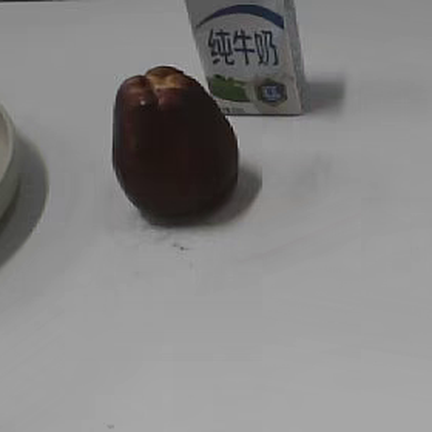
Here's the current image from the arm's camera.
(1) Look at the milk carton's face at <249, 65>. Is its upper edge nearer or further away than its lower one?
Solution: Nearer
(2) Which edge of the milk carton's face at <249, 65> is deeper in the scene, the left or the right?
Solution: The left edge
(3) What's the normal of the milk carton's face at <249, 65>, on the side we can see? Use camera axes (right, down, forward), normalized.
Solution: [-0.33, 0.67, -0.66]
